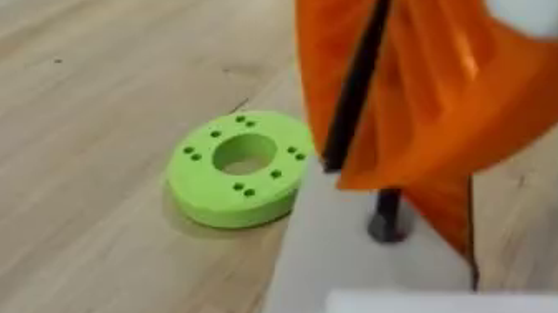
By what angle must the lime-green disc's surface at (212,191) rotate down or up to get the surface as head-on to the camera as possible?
turn it 45 degrees down
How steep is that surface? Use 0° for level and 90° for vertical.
1 degree
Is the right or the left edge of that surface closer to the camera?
right
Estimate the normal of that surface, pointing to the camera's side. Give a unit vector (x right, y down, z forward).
x=-0.15, y=-0.72, z=-0.68
